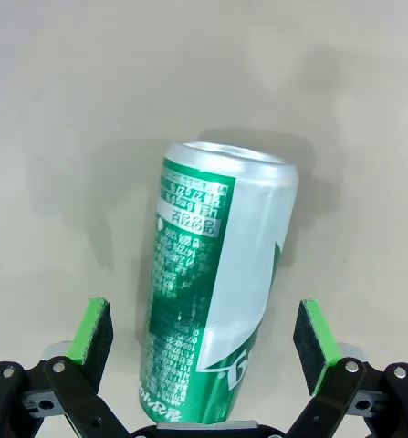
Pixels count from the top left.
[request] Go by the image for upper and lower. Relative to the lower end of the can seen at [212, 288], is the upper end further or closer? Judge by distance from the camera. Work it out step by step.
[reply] Ends: upper [242, 148]; lower [179, 427]
Axis, lower to upper (right, down, forward): x=0.18, y=-0.94, z=-0.28
Result: closer
